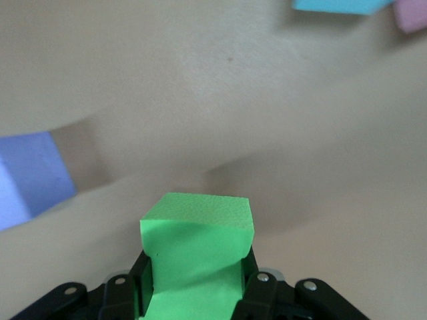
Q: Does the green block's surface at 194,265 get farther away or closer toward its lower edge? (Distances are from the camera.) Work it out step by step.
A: Normal (right, down, forward): [-0.07, 0.17, -0.98]
Result: farther away
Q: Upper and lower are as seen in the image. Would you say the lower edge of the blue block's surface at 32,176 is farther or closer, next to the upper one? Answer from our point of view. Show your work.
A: Normal (right, down, forward): [0.94, -0.30, -0.18]
Result: closer
